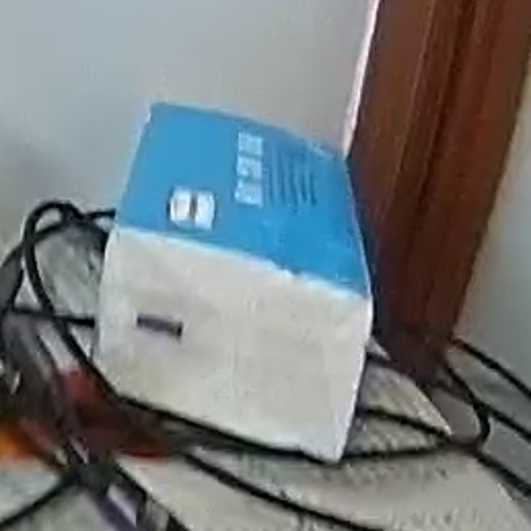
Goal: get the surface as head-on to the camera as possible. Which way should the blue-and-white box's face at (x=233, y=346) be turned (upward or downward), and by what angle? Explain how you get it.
Normal (right, down, forward): (0.00, 0.31, -0.95)
Result: turn it 22° up
